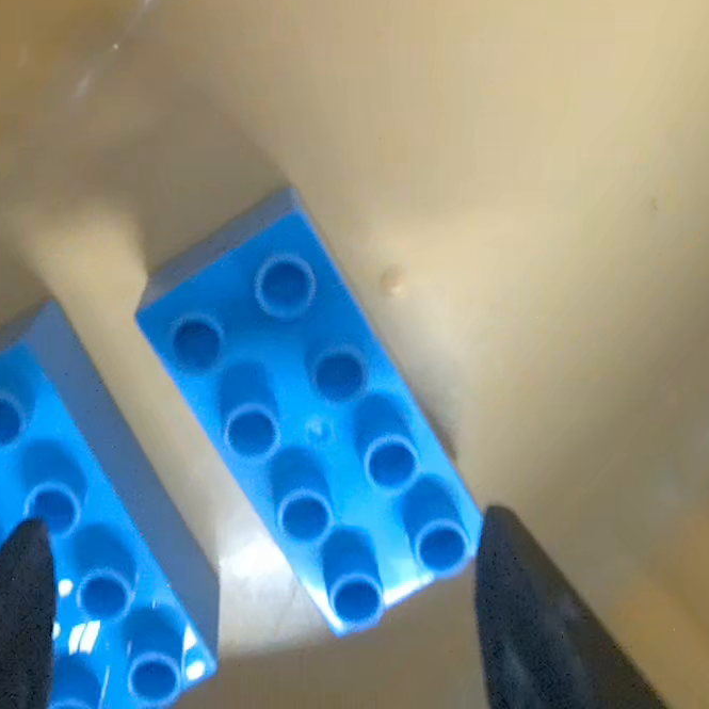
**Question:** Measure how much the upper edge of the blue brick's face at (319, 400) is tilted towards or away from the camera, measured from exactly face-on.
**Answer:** 26 deg towards the camera

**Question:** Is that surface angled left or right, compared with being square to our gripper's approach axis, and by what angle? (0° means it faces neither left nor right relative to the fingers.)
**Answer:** 0 deg

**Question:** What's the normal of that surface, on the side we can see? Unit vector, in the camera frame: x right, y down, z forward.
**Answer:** [0.13, 0.38, -0.92]

